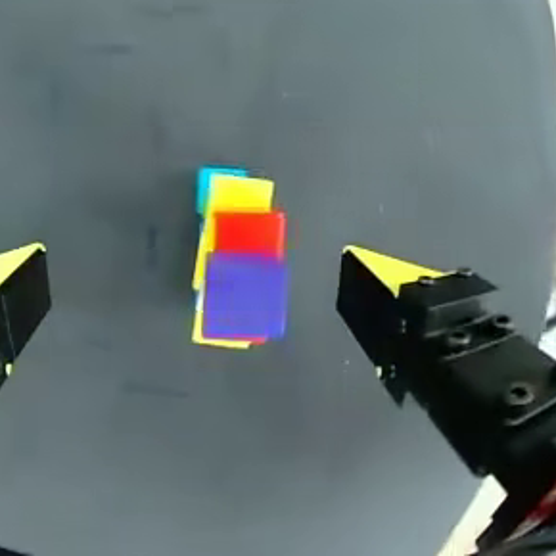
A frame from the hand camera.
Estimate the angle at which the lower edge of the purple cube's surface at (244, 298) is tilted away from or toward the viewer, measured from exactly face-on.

Away by 14 degrees

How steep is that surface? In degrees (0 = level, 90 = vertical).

4 degrees

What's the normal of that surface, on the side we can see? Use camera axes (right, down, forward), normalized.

x=0.14, y=0.19, z=-0.97

